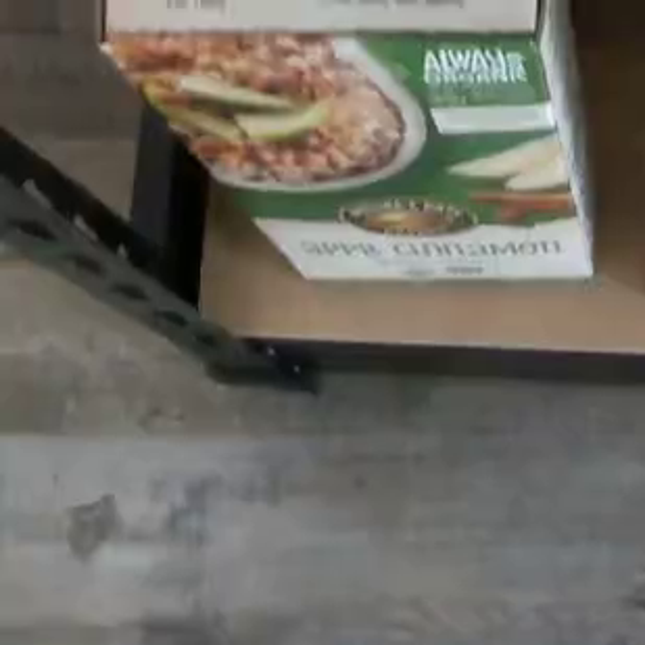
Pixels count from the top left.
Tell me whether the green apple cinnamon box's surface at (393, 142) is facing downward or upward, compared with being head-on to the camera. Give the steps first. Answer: Normal (right, down, forward): (-0.05, 0.95, -0.29)
Result: Down
